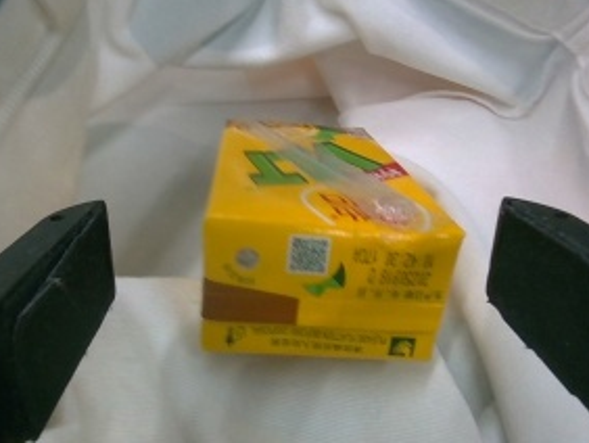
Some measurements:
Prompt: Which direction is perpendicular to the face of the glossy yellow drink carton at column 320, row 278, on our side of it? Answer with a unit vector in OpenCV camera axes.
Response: x=0.07, y=0.40, z=-0.91

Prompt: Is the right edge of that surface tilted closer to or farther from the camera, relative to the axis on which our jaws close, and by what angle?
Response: 0 deg

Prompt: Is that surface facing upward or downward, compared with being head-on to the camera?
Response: Downward

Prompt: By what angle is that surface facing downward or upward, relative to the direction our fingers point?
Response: Downward by 1 deg

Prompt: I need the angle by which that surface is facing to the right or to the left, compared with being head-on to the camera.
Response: To the right by 8 deg

